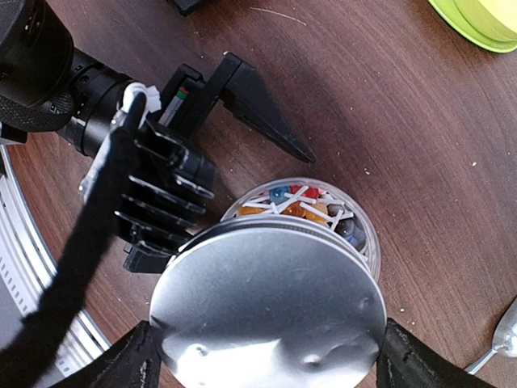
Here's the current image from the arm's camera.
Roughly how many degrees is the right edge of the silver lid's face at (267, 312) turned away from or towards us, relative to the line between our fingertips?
1° towards us
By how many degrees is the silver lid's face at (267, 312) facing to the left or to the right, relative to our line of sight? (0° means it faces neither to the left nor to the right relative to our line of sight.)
1° to the left
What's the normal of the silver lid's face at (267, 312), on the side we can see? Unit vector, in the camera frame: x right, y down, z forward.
x=-0.05, y=0.04, z=-1.00
